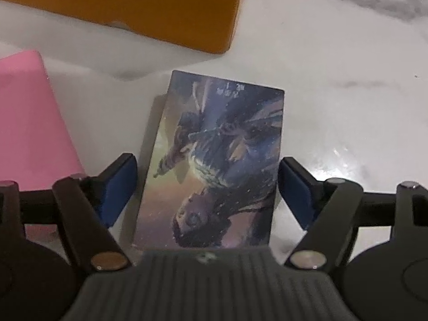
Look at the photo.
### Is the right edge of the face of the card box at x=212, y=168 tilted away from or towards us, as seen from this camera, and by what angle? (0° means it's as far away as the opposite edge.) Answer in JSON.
{"direction": "away", "degrees": 4}

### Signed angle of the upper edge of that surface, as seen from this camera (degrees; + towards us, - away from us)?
-15

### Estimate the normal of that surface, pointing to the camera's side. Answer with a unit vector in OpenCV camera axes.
(0.08, -0.29, -0.96)

